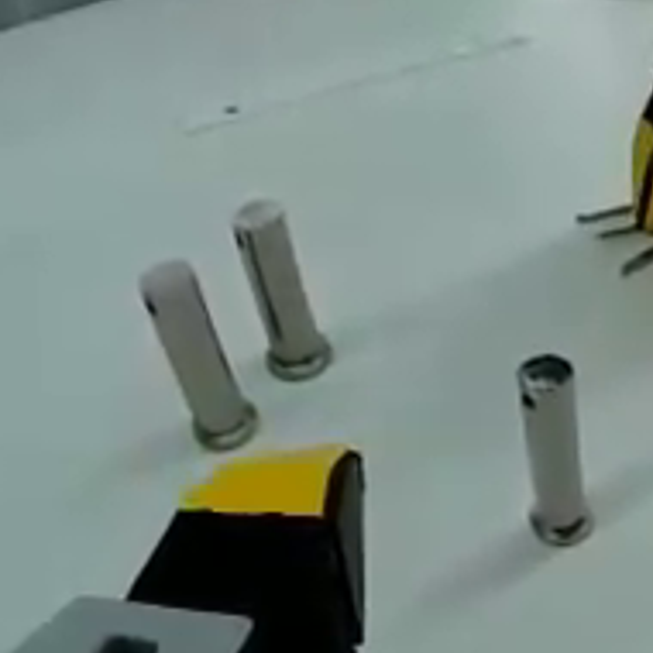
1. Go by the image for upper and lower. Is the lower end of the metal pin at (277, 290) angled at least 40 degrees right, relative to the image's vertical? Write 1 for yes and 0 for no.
0
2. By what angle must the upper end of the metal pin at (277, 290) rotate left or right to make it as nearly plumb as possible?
turn it 1 degree right
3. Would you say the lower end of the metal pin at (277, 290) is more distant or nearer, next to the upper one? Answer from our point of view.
more distant
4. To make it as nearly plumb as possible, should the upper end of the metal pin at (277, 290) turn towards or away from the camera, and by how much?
turn it 1 degree towards the camera
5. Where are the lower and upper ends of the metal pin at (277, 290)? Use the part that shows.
(307, 377) and (252, 201)
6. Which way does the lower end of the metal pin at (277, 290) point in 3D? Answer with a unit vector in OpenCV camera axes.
[0.22, 0.78, 0.59]
